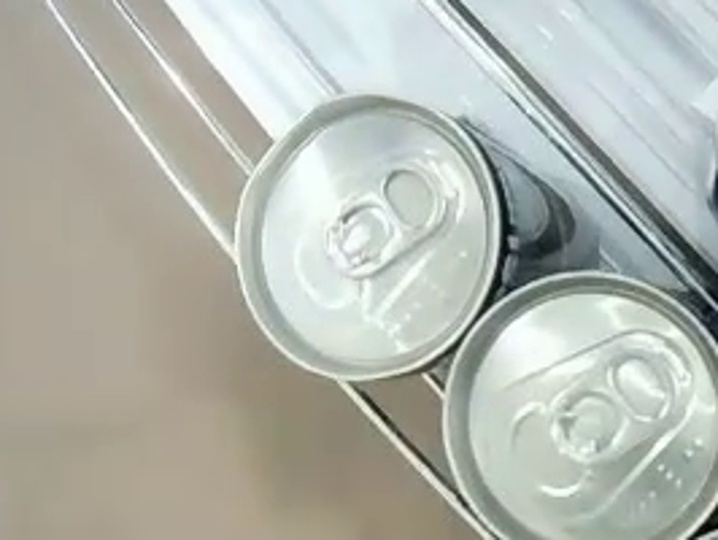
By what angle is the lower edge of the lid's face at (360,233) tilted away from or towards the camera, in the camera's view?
6 deg towards
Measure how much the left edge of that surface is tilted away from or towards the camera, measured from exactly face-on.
23 deg away
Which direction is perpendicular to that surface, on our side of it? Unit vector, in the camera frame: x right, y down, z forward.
x=-0.39, y=-0.06, z=-0.92
